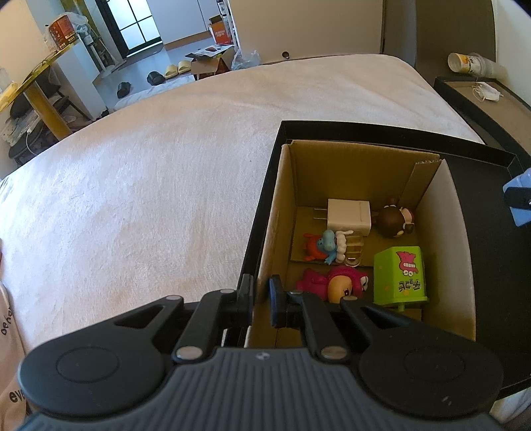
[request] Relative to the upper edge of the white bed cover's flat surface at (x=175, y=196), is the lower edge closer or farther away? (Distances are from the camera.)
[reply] closer
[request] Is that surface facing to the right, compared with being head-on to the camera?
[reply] no
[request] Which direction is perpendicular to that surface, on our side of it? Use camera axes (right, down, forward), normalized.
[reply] [-0.16, -0.53, -0.83]
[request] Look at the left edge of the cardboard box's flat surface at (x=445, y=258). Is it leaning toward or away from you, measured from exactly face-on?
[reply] away from me
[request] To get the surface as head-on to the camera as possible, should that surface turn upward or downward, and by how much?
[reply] turn it downward by 5 degrees
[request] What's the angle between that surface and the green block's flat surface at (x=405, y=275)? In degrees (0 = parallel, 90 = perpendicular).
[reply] 86 degrees
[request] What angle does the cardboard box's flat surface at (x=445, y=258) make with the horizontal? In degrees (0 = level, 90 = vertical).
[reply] 86 degrees
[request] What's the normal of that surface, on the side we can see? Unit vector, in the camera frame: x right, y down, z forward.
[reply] [-0.99, -0.08, 0.15]
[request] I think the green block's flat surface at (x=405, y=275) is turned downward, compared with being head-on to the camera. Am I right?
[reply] no
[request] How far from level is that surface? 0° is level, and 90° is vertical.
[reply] 4 degrees
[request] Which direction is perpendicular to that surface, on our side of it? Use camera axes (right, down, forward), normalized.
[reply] [-0.17, -0.46, -0.87]
